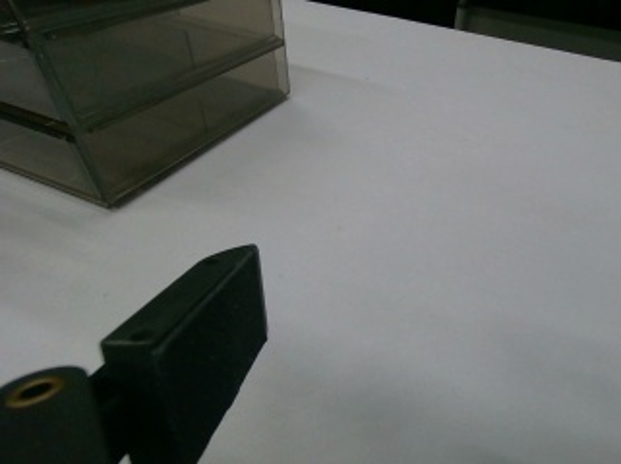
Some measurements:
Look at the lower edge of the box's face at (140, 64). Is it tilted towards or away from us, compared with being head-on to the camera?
away
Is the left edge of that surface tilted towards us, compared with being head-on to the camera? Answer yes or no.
yes
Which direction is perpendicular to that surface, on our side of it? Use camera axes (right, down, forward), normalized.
(0.85, 0.34, -0.41)
